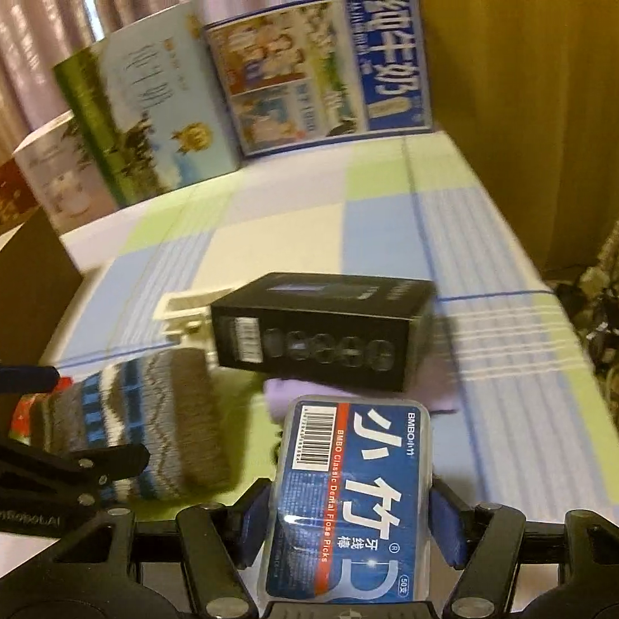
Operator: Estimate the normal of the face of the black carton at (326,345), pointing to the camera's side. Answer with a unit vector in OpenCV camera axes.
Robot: (-0.42, 0.26, -0.87)
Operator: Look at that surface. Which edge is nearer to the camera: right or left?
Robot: the right edge
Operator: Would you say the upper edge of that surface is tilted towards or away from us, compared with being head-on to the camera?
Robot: towards us
